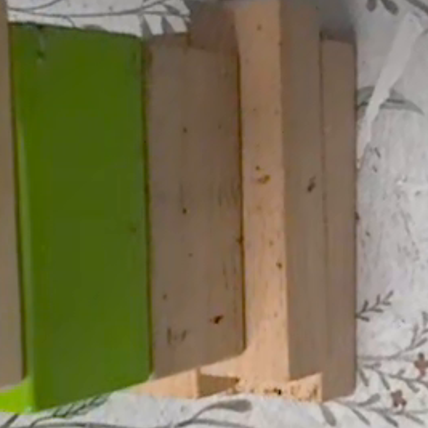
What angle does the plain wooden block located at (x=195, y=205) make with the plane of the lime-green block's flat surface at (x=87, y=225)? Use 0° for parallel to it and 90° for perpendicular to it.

0°

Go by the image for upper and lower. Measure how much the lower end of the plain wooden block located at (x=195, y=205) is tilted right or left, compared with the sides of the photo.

2° right

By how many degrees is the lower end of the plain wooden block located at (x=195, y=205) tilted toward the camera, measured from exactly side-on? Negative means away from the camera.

-3

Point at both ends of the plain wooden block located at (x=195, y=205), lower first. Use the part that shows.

(x=201, y=373) and (x=188, y=37)

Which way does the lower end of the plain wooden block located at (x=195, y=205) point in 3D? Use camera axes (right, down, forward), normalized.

x=0.04, y=1.00, z=0.06

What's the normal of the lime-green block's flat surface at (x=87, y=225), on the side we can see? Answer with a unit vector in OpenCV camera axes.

x=0.77, y=0.00, z=-0.64

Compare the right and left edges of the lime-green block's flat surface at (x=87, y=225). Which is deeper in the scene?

right

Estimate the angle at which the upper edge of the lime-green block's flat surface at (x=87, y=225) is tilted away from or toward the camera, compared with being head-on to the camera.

1° toward

